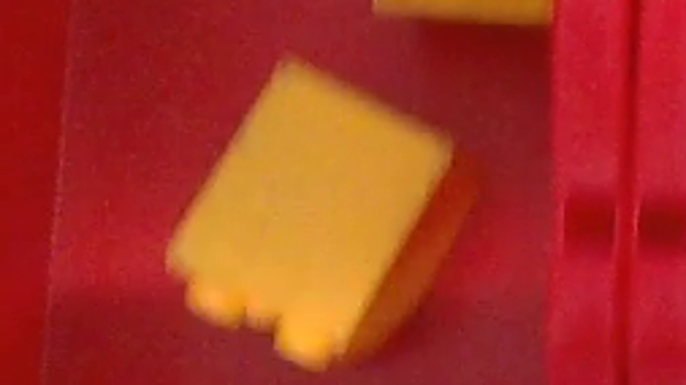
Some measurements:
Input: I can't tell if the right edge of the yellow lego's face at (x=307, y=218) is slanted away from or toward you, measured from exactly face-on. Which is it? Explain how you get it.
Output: Normal (right, down, forward): (-0.26, -0.17, -0.95)
Result: toward
